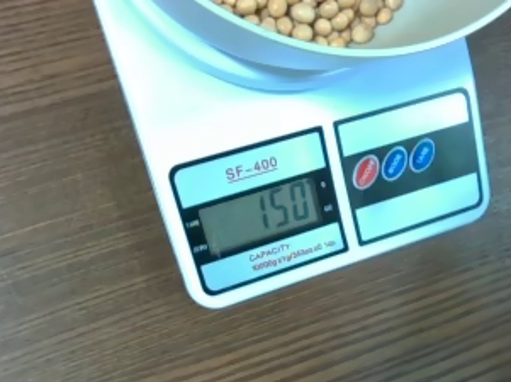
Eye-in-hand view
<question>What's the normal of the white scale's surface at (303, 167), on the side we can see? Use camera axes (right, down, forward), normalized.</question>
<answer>(0.25, 0.02, -0.97)</answer>
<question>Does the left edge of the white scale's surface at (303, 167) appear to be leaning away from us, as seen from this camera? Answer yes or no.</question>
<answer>No</answer>
